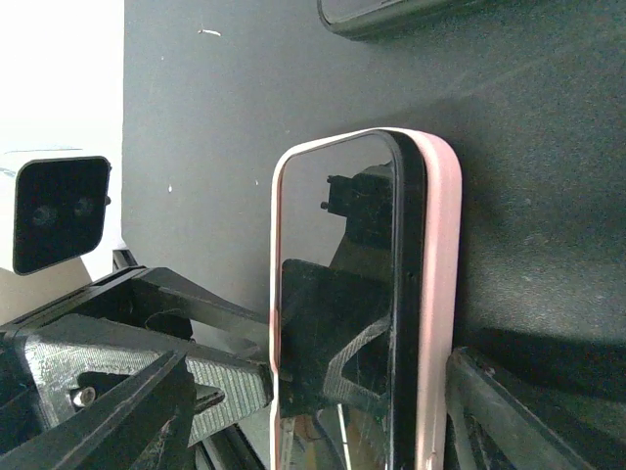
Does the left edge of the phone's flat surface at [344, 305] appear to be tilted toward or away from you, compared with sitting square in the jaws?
away
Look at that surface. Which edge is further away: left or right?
left
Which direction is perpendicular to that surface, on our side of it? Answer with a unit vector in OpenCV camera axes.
(-0.86, 0.02, -0.51)
